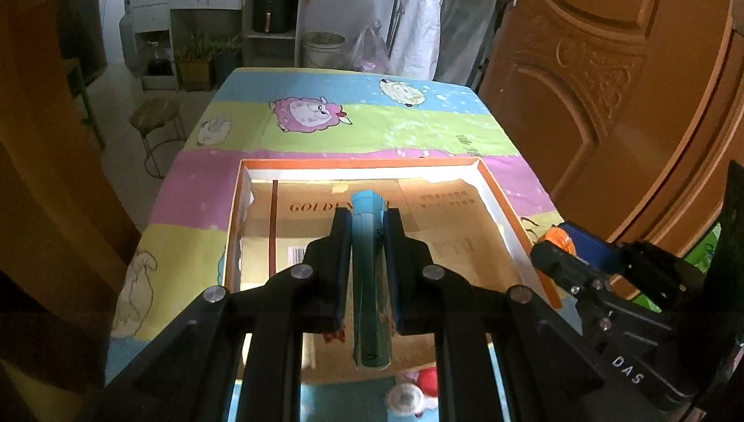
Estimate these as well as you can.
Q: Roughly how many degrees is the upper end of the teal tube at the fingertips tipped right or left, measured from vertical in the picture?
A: Left by 1°.
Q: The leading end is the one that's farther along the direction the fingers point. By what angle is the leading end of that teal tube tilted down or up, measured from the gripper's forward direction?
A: Up by 40°.
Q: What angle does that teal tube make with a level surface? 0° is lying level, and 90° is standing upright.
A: 18°.
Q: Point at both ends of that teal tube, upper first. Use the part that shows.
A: <367, 190> and <371, 369>
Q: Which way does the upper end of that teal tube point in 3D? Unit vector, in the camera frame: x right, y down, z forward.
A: x=-0.03, y=-0.93, z=0.36
